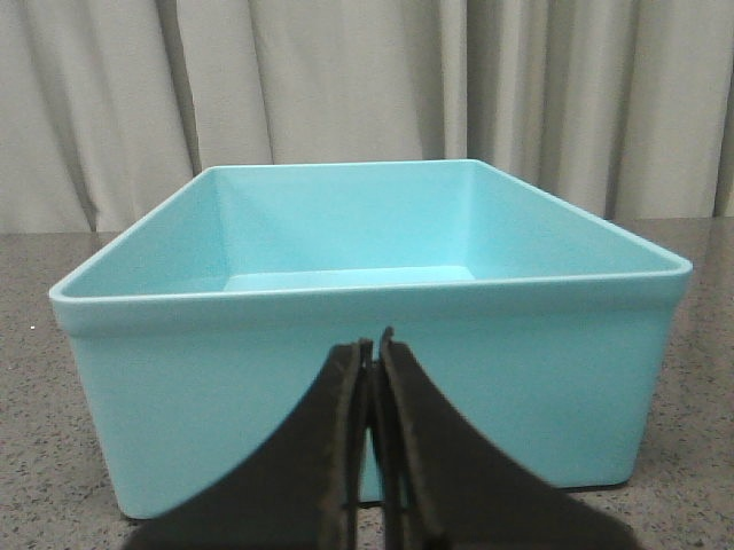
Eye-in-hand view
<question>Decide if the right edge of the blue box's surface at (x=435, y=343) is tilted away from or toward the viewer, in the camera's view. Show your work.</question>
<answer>Normal (right, down, forward): (0.08, 0.42, -0.90)
Result: Away from the viewer.</answer>
